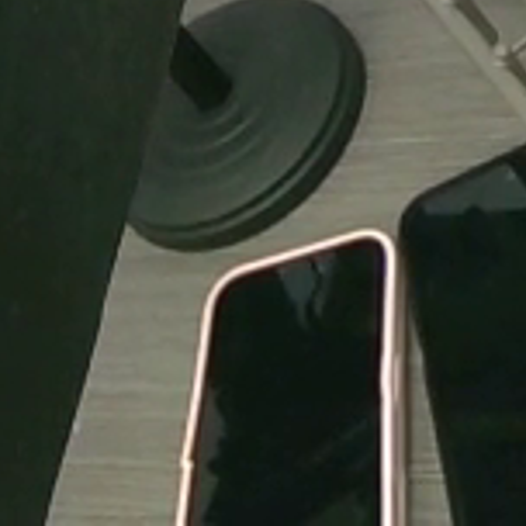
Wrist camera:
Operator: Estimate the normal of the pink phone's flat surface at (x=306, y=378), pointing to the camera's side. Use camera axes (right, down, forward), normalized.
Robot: [-0.49, -0.45, -0.74]
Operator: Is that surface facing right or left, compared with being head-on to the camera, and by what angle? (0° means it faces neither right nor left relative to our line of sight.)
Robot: 31 degrees left
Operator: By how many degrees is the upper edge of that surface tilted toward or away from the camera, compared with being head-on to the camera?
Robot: 26 degrees away from the camera
